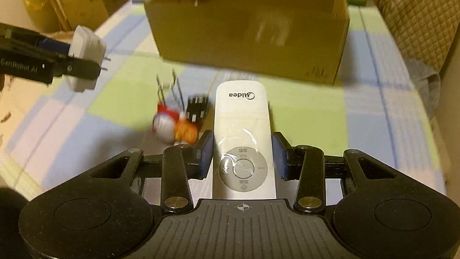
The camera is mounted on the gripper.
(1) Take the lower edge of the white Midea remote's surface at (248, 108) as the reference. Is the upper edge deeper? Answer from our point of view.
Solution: Yes.
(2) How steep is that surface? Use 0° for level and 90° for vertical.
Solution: 4 degrees.
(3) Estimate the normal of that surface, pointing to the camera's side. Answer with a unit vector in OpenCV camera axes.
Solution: (-0.04, -0.52, -0.85)
